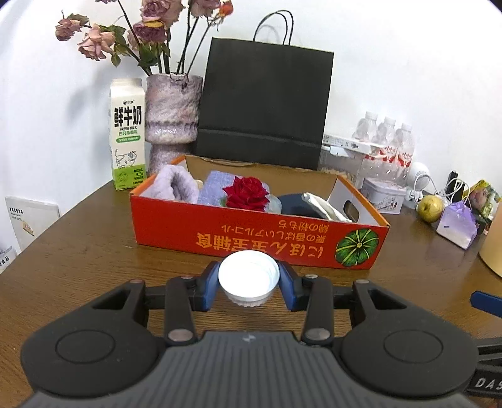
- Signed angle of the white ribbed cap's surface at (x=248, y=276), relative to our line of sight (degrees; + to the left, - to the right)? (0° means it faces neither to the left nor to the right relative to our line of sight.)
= -2
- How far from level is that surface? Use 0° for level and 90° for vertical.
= 22°
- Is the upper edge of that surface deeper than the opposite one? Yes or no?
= yes
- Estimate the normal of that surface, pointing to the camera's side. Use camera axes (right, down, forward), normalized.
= (0.04, -0.69, -0.72)
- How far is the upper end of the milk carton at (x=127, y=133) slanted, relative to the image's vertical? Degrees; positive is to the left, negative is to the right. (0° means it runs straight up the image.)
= 1
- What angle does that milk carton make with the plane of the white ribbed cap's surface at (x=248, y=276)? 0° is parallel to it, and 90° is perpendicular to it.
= 67°
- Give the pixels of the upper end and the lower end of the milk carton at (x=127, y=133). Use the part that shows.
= (x=128, y=78) and (x=130, y=189)
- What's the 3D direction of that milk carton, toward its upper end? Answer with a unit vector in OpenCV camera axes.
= (0.08, -0.92, -0.39)
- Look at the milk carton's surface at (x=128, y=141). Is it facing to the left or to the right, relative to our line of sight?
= to the right
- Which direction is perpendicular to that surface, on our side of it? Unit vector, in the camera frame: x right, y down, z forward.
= (0.61, 0.37, -0.70)
